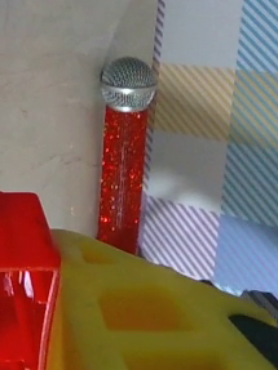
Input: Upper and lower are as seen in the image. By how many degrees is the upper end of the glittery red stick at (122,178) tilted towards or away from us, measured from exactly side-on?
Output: Towards by 29 degrees
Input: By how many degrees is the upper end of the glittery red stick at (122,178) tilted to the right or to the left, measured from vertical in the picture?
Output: Right by 4 degrees
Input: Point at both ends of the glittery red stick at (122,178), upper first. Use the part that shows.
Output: (127,109) and (117,250)
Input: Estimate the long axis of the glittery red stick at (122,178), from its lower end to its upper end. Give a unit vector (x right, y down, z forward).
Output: (0.09, -0.87, -0.48)
